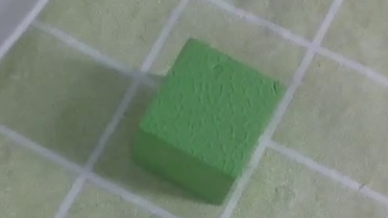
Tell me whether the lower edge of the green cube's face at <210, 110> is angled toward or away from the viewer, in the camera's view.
Toward.
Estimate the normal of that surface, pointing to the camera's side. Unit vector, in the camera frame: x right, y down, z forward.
x=0.14, y=-0.36, z=-0.92
